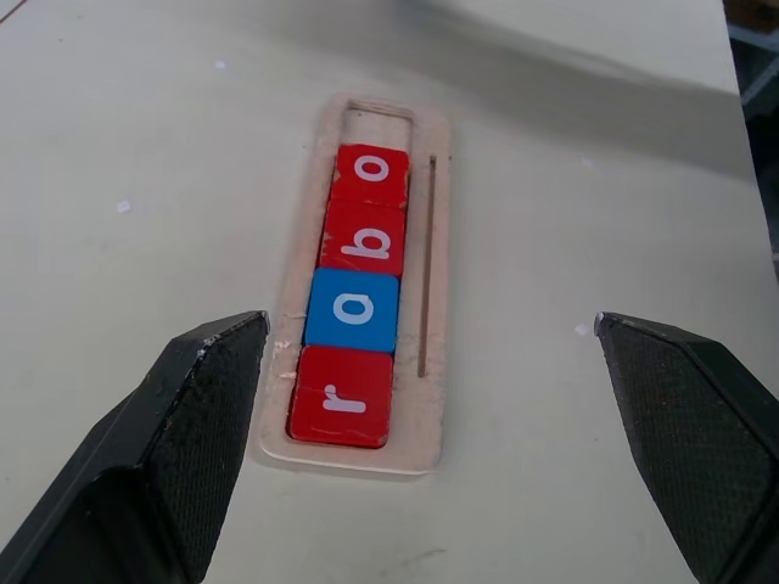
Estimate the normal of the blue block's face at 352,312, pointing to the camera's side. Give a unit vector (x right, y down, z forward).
x=0.13, y=-0.50, z=-0.85

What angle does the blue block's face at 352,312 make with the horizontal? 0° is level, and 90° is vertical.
2 degrees

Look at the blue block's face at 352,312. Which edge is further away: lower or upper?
Upper

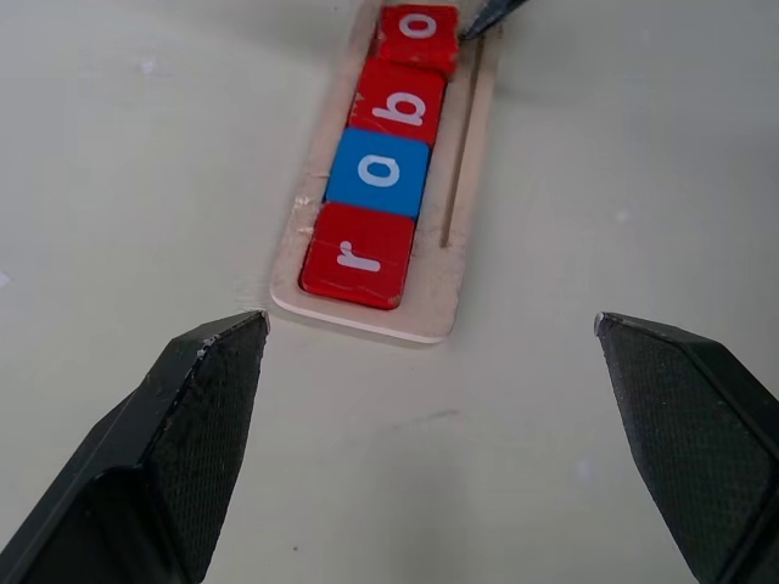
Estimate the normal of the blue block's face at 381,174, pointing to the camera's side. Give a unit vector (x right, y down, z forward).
x=0.09, y=-0.38, z=-0.92

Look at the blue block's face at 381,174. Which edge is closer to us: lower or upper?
Lower

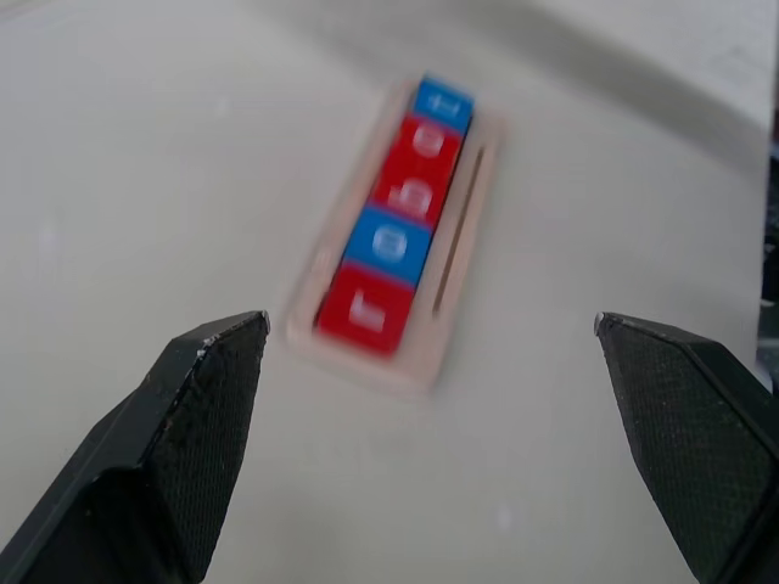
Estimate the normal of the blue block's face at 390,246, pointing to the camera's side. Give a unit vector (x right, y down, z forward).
x=0.26, y=-0.50, z=-0.82

